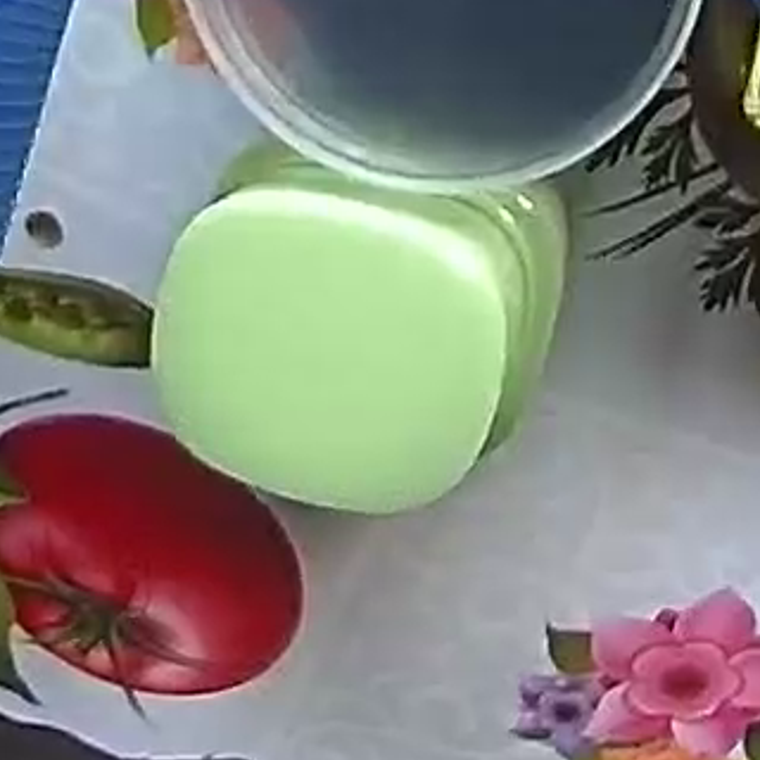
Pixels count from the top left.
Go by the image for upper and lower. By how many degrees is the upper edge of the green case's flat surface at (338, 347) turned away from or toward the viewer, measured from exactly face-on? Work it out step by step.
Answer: Normal (right, down, forward): [-0.22, 0.34, -0.91]
Result: toward by 19 degrees
